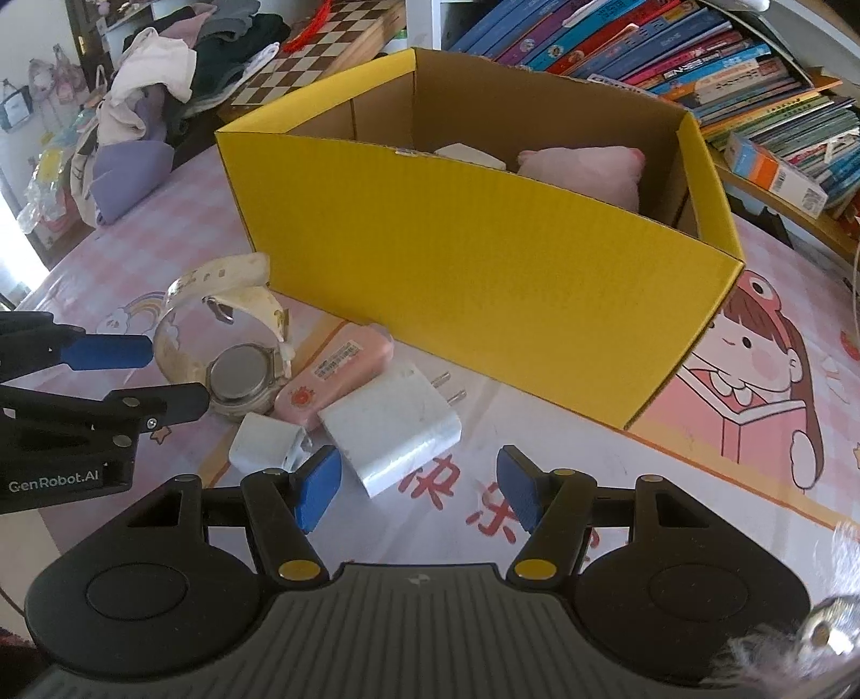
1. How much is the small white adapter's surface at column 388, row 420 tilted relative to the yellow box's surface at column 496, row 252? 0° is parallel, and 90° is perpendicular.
90°
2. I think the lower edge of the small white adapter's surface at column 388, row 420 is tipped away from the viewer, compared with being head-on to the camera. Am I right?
no
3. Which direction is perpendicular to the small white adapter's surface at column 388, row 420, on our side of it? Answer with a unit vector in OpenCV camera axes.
[0.02, -0.59, -0.81]
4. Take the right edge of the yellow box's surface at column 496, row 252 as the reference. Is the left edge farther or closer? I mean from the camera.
farther
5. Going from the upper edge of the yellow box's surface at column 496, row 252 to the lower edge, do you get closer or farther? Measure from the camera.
farther
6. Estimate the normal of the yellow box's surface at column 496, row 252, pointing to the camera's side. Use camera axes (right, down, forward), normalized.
[-0.45, 0.72, -0.53]
